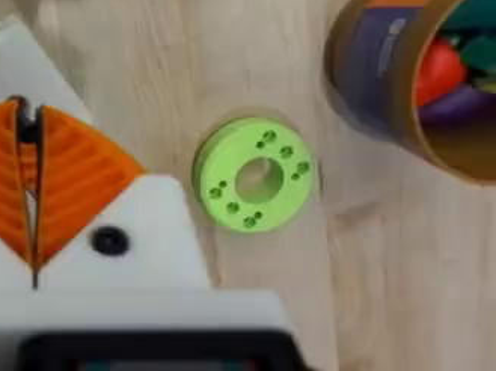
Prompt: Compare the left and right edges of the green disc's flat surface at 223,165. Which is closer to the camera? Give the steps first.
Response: Normal (right, down, forward): x=0.43, y=0.37, z=-0.82
Result: left

